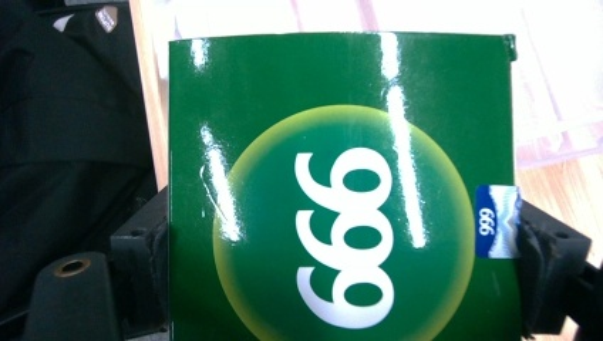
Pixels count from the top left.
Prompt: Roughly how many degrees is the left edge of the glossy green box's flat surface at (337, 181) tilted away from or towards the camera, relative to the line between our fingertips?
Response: 1 degree away

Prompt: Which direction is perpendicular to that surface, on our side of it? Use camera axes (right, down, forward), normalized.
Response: x=-0.01, y=-0.02, z=-1.00

